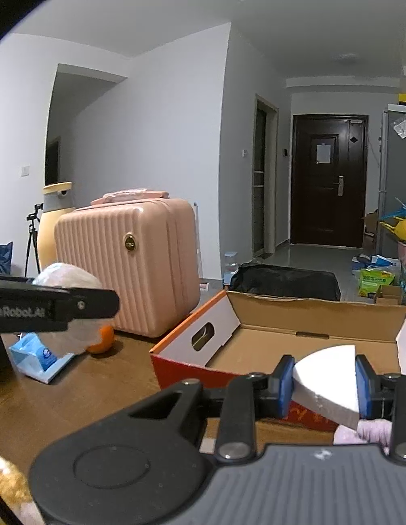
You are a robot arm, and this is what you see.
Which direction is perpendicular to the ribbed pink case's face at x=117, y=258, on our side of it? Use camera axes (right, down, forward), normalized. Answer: (-0.48, 0.25, -0.84)
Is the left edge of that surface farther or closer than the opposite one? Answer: Farther
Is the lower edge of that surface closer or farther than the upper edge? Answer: Farther
